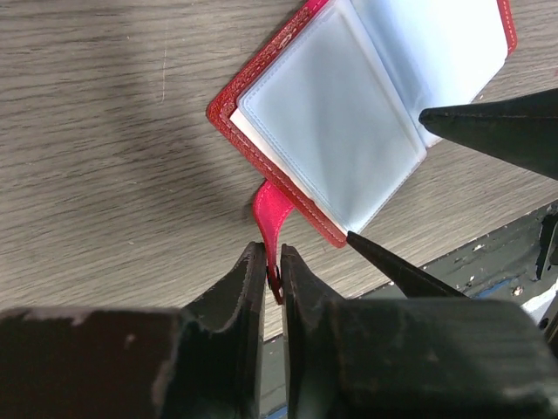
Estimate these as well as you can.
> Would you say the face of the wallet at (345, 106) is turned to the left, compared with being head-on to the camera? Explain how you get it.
Normal (right, down, forward): (0.45, 0.34, -0.83)
Result: no
